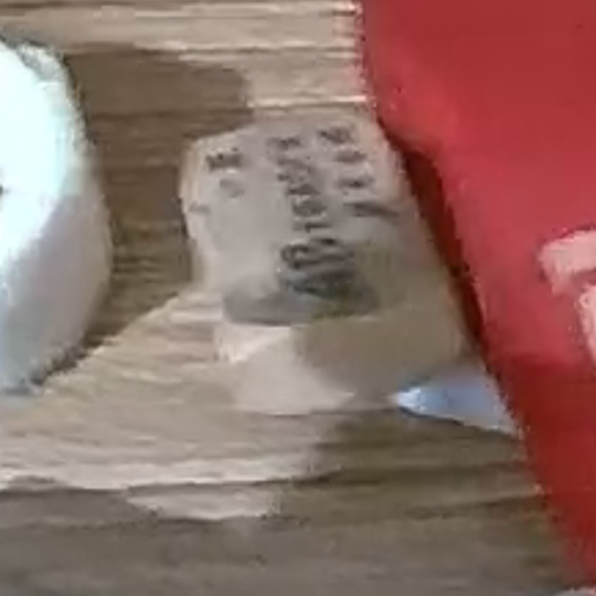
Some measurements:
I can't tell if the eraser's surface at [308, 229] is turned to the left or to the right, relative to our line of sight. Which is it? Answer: to the left
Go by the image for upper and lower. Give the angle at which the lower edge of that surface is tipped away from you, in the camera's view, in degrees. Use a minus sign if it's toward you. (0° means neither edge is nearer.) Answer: -53
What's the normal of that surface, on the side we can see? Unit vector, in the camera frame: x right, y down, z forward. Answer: (-0.17, -0.76, -0.63)
